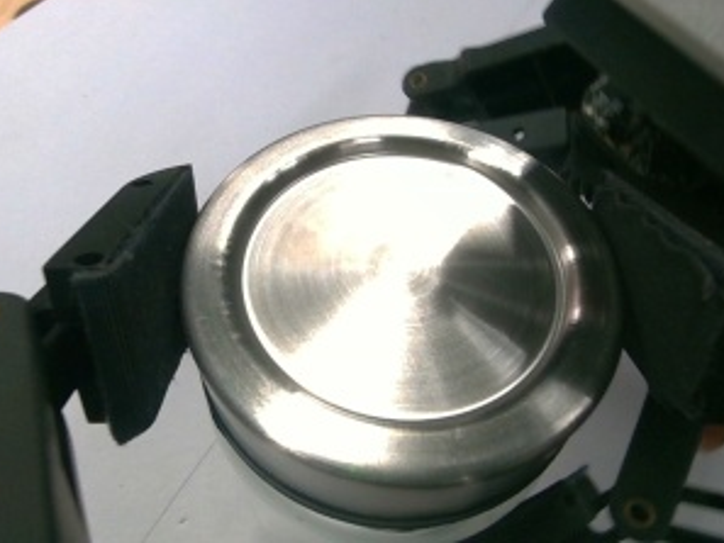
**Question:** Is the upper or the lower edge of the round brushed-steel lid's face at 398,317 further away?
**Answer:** Upper

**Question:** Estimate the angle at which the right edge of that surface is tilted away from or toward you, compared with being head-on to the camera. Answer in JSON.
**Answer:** {"direction": "away", "degrees": 6}

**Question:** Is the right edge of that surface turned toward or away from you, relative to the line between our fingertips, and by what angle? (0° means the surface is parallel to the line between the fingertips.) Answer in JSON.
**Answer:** {"direction": "away", "degrees": 2}

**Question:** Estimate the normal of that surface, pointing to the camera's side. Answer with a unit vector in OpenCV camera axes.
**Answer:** [0.03, -0.50, -0.86]

